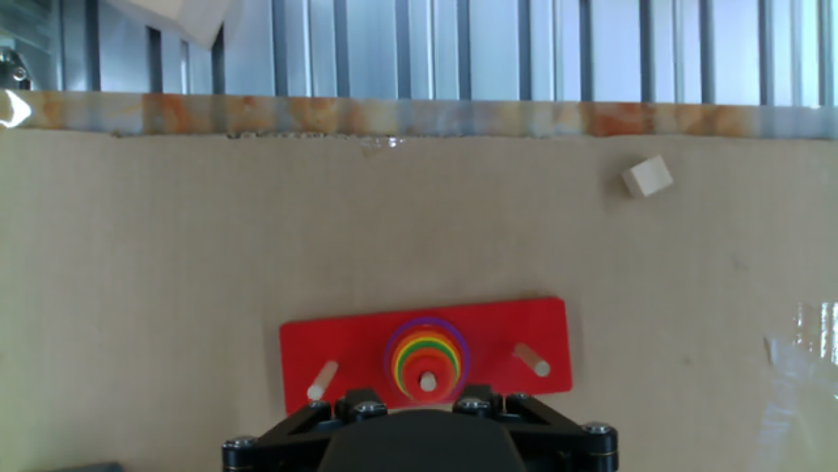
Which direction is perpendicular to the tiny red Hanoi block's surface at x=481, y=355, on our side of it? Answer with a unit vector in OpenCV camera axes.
x=0.02, y=-0.02, z=-1.00
